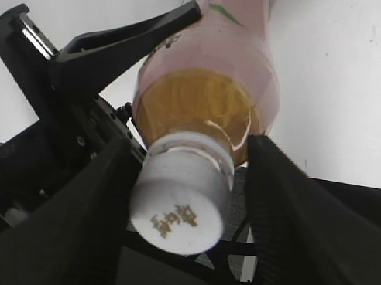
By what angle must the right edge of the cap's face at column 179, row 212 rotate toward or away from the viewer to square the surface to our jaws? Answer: turn it away from the viewer by 14 degrees
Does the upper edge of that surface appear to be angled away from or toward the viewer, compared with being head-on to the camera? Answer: toward the viewer
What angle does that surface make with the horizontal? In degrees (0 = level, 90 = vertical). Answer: 17 degrees
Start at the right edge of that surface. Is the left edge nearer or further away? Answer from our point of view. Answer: further away
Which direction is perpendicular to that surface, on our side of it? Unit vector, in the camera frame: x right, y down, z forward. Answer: (-0.23, 0.47, -0.85)
